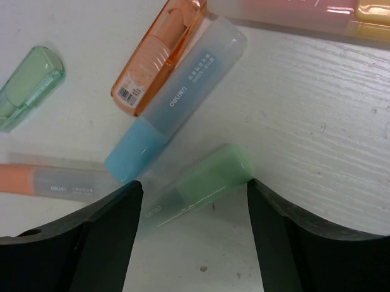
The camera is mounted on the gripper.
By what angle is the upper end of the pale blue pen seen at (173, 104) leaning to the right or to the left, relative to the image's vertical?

right by 38°

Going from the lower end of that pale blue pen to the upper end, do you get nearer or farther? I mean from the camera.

nearer

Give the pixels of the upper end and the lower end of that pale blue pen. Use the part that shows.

(234, 26) and (115, 178)

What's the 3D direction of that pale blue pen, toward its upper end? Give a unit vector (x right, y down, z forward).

(0.63, -0.74, -0.24)

